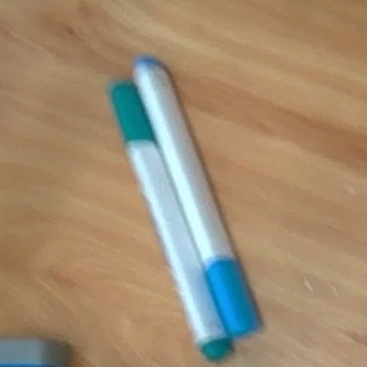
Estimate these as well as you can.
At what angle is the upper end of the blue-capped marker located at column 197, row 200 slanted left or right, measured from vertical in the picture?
left by 20 degrees
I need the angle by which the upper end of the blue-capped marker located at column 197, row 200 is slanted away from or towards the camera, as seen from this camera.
away by 25 degrees
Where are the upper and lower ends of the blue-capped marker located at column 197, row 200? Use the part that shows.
column 145, row 55 and column 246, row 335
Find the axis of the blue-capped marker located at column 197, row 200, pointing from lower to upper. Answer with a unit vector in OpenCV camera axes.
(-0.29, -0.85, 0.44)
